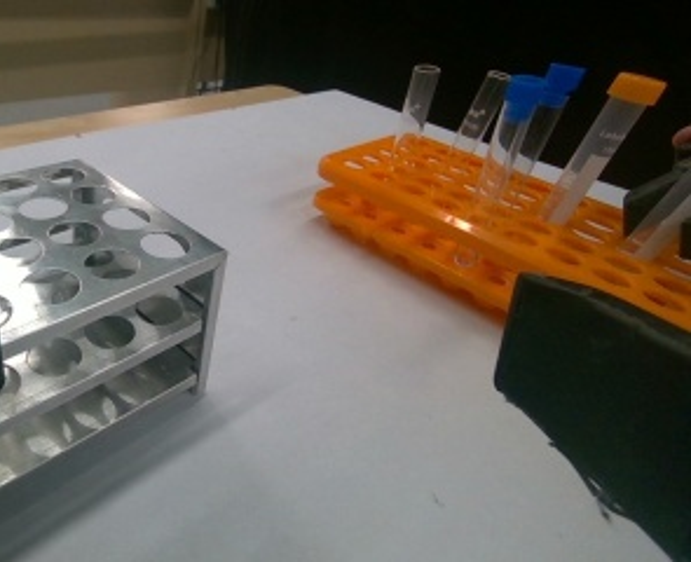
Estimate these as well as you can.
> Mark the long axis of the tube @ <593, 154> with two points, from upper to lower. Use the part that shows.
<642, 76> and <551, 222>
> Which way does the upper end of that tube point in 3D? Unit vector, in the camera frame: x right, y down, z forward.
(0.32, -0.82, -0.47)
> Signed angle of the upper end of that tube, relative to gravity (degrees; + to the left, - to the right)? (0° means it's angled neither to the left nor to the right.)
-1
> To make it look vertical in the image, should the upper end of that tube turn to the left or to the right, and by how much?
turn it 32 degrees to the left
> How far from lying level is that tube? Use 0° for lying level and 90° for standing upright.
86 degrees
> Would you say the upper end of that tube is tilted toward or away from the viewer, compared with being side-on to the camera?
toward the viewer
